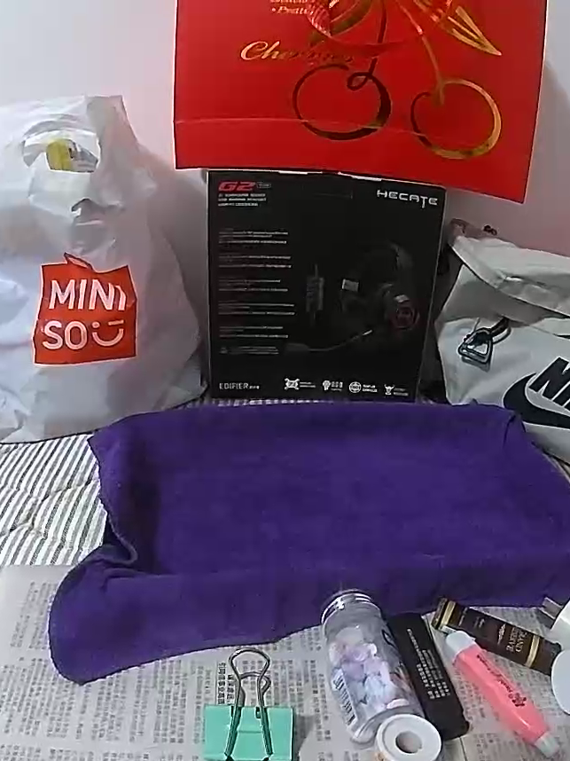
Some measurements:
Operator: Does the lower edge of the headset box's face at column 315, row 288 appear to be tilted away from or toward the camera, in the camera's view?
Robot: Away
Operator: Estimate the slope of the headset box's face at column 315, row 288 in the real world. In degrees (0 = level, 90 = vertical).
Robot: 89°
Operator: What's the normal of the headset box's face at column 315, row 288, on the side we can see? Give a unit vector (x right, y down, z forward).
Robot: x=0.04, y=0.39, z=-0.92
